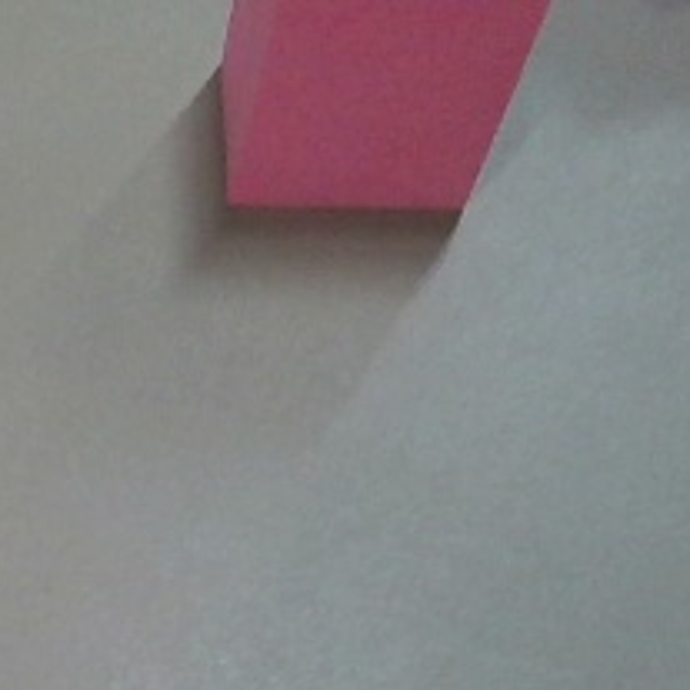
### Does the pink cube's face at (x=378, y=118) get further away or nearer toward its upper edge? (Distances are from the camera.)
nearer

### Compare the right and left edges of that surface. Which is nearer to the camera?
left

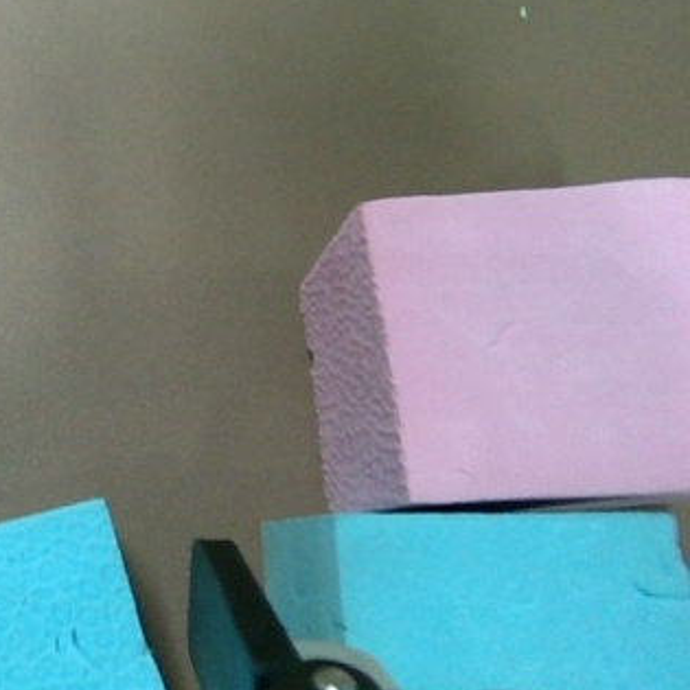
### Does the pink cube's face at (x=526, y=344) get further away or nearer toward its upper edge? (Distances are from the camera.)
further away

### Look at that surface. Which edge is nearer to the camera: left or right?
left

